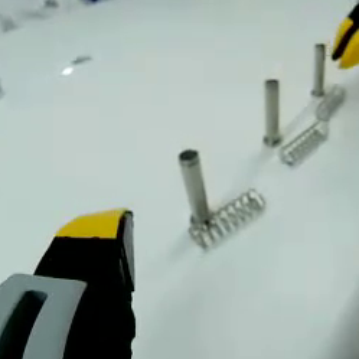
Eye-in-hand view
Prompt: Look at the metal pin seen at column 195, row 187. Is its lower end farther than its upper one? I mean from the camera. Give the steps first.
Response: Ends: lower column 203, row 223; upper column 187, row 150
Axis, upper to lower (right, down, forward): x=0.16, y=0.71, z=0.69
Result: Yes.

